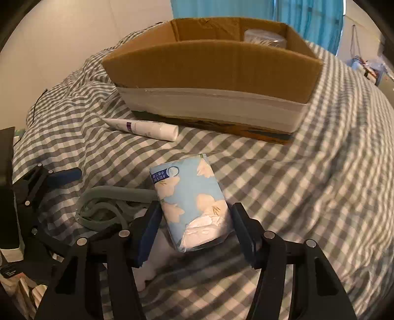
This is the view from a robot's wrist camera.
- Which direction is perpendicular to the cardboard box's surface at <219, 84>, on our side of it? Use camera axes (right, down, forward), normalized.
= [-0.29, 0.85, -0.44]
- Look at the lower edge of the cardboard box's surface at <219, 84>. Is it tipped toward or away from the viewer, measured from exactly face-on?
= away
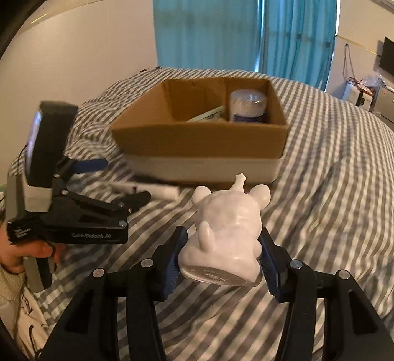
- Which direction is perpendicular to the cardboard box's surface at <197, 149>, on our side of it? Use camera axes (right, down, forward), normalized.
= [-0.18, 0.74, -0.65]
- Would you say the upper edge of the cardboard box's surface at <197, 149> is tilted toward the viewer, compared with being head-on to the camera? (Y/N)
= Y
